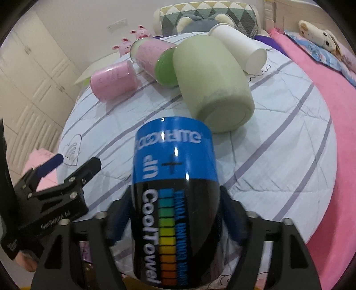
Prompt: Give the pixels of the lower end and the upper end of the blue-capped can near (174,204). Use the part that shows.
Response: (179,289) and (171,117)

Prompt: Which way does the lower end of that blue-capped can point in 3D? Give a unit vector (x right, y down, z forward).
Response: [0.05, 0.89, -0.46]

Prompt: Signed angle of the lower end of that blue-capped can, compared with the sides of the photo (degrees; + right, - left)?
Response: 3

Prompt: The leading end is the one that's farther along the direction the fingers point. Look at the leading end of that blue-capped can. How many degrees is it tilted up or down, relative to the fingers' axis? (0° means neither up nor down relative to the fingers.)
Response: Up by 51 degrees.

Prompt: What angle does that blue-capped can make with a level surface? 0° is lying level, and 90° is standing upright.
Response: 2 degrees.

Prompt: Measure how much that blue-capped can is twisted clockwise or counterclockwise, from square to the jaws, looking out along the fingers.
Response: Counterclockwise by 3 degrees.

